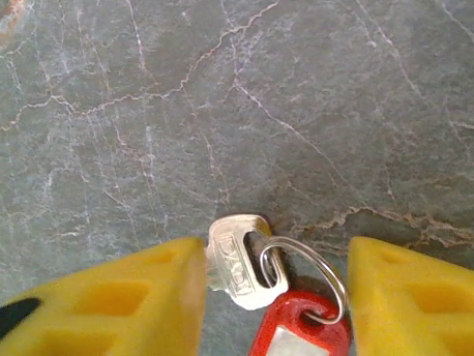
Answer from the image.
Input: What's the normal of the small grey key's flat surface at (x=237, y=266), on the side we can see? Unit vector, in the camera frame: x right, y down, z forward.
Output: (-0.51, 0.28, -0.82)
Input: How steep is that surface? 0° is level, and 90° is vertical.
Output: 1 degree
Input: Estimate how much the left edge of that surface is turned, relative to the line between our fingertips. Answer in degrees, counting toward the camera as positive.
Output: -25
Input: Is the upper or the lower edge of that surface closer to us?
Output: The upper edge
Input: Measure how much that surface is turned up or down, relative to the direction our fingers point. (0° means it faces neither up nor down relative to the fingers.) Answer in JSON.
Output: {"direction": "up", "degrees": 18}
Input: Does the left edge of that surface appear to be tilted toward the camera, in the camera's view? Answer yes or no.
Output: No
